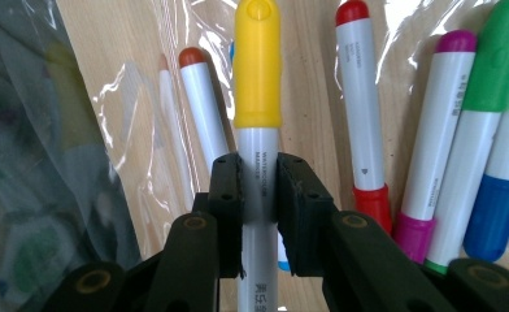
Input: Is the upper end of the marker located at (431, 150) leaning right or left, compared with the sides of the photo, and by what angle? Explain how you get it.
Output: Ends: upper (459, 30); lower (405, 258)
Result: 13 degrees right
